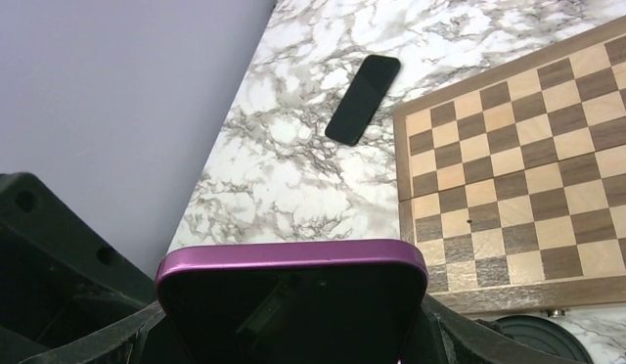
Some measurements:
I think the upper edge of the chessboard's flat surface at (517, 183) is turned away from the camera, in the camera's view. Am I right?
Yes
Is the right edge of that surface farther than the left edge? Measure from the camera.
No
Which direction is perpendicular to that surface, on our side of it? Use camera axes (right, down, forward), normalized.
x=-0.59, y=-0.39, z=-0.71
